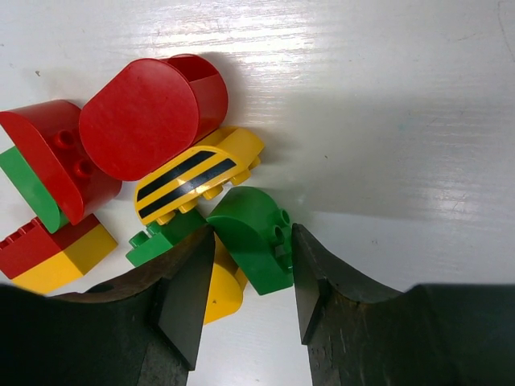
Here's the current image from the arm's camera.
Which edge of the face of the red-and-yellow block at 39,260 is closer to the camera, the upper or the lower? upper
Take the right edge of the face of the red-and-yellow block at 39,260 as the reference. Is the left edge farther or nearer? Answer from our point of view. farther
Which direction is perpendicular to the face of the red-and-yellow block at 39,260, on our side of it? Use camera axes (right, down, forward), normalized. [-0.28, 0.42, -0.86]
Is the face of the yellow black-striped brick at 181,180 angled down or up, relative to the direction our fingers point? up
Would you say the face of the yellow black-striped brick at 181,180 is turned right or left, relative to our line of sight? left
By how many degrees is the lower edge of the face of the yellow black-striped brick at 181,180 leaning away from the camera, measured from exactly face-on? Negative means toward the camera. 27
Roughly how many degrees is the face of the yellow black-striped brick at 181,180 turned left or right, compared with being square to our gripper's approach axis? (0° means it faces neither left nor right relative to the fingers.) left by 14°
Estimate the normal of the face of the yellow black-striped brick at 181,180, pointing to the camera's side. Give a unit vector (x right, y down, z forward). [-0.26, 0.44, -0.86]
